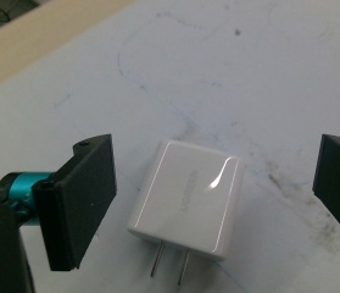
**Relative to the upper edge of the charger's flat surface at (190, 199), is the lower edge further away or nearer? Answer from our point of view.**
Nearer

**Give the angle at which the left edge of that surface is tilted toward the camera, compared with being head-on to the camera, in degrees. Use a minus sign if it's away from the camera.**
-1

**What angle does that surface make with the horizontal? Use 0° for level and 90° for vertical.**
1 deg

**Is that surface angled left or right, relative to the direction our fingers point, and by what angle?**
2 deg left

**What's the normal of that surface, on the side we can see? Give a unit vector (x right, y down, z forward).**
(-0.09, -0.47, -0.88)

